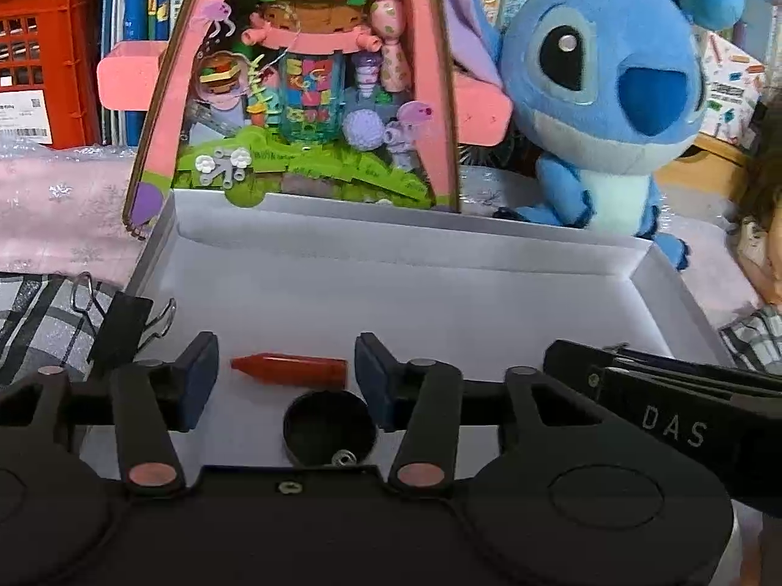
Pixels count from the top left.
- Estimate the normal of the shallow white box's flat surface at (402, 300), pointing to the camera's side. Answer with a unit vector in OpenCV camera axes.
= (0.24, -0.67, -0.70)
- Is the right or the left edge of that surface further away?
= Right
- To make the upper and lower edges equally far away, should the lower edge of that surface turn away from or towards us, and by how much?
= Turn it away from us by 43°
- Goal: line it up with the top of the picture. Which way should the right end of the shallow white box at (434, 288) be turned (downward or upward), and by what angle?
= Turn it up by 4°
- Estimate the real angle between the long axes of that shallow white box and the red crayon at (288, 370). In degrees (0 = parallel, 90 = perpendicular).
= 3°
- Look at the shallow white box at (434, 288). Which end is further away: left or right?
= Right
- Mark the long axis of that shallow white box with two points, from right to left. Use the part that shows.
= (728, 300) and (131, 259)
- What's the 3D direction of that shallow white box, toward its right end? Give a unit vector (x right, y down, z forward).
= (0.97, 0.08, 0.25)
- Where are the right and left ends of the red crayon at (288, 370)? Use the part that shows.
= (347, 376) and (230, 363)
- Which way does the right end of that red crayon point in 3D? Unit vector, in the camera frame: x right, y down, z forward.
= (0.97, 0.10, 0.20)
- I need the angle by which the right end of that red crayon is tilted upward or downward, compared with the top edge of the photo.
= Down by 6°
